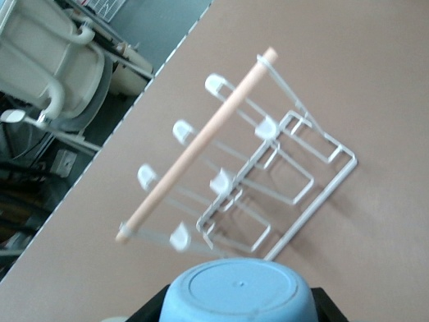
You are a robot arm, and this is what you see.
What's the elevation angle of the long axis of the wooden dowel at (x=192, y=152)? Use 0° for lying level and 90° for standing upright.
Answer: 1 degree.
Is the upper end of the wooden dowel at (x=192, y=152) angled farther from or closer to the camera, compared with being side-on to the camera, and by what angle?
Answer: 8 degrees closer.
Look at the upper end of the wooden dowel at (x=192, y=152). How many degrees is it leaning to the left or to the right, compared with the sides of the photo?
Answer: 39 degrees right.
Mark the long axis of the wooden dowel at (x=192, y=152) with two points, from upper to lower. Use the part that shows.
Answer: (x=264, y=64) and (x=119, y=242)
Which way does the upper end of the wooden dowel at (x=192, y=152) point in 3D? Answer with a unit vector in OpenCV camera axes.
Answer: [0.63, -0.77, -0.11]
